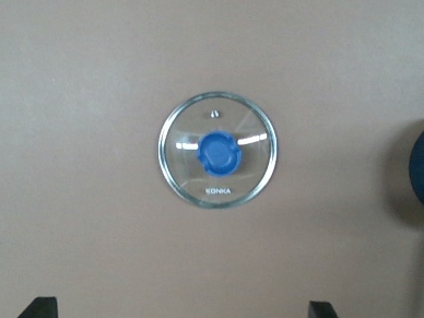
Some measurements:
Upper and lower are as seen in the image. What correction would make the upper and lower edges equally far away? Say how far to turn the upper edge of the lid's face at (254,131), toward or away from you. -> Turn it away from me by 1 degree
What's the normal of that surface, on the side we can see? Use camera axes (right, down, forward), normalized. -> (0.02, 0.08, -1.00)
